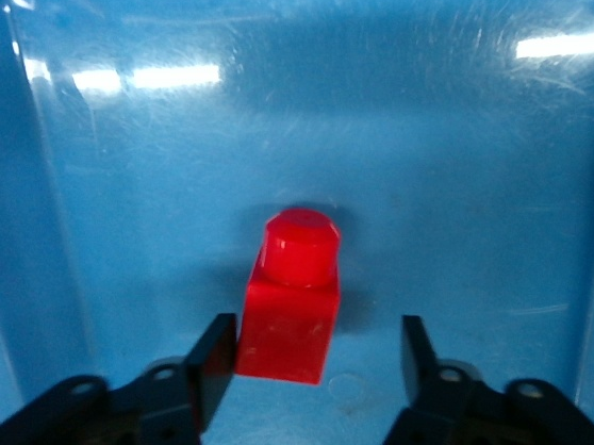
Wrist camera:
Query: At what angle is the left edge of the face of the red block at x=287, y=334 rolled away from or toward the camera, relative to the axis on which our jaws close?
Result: 2° toward
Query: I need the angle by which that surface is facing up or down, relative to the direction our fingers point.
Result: 9° down
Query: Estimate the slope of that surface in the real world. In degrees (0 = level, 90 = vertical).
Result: 3°
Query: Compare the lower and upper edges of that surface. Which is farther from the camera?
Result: lower
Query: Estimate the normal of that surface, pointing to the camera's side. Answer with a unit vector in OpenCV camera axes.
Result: x=-0.07, y=0.31, z=-0.95
